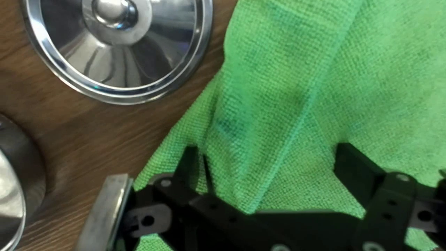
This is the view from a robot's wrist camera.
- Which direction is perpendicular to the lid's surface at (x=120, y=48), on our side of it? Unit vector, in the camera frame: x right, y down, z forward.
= [0.02, 0.25, -0.97]
